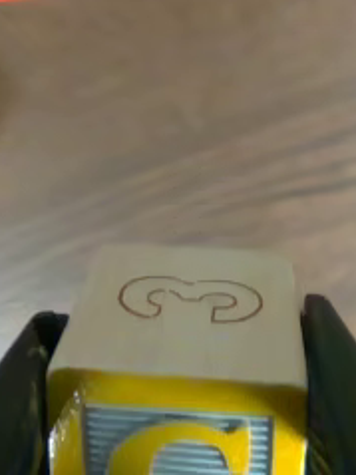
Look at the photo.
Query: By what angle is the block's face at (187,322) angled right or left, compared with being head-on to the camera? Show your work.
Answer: Normal (right, down, forward): (0.02, -0.84, -0.54)
Result: Right by 3°.
